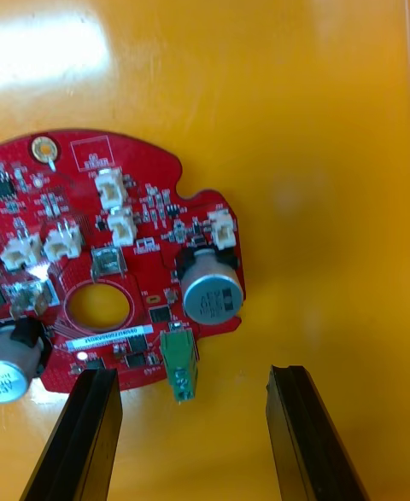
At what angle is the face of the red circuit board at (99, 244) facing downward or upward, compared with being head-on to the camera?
28° down.
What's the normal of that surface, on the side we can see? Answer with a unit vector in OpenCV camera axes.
[0.13, 0.48, -0.87]
